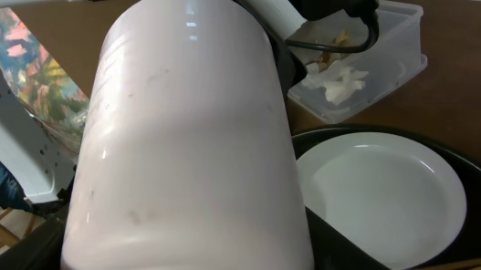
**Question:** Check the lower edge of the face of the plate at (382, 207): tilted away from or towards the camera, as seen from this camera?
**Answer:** towards the camera

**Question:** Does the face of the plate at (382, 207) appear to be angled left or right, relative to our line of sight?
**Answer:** left

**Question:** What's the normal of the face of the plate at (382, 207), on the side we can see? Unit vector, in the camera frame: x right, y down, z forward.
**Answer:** [-0.43, -0.66, -0.62]

